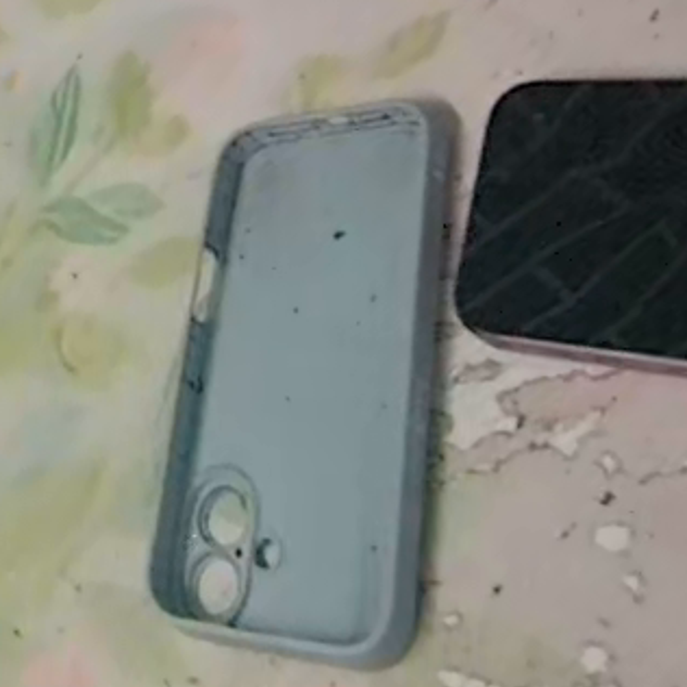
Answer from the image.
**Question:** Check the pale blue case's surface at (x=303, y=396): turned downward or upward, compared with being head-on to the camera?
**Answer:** upward

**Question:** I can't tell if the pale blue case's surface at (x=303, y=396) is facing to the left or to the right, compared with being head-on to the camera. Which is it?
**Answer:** to the left

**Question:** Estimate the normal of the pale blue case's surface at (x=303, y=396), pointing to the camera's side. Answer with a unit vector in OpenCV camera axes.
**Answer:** x=-0.55, y=-0.40, z=-0.73

